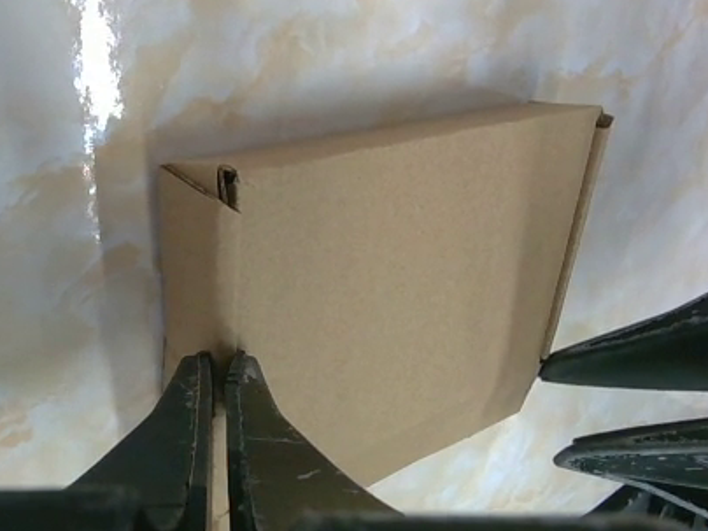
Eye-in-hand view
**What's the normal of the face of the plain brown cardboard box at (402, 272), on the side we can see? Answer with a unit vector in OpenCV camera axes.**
x=0.68, y=0.37, z=-0.64

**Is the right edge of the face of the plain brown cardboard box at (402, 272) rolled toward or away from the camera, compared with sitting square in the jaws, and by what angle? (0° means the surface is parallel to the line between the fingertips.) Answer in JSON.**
{"direction": "away", "degrees": 34}

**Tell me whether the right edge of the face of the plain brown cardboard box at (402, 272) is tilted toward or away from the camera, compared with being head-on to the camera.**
away

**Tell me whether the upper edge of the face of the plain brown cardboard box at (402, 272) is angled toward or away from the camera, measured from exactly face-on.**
toward

